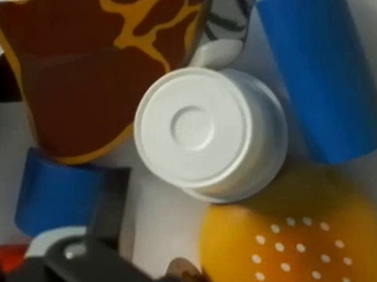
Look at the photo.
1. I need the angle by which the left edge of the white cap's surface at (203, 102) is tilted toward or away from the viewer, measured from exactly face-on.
13 degrees away from the viewer
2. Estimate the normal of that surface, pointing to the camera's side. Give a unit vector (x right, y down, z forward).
[-0.24, 0.03, -0.97]
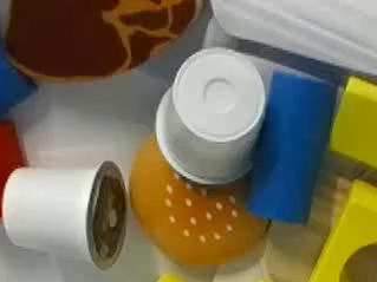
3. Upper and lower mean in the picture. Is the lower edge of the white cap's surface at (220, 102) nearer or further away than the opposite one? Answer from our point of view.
nearer
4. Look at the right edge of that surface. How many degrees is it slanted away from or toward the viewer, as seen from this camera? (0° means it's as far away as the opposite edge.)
5 degrees away from the viewer
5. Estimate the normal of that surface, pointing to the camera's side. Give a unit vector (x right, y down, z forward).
[0.05, -0.28, -0.96]
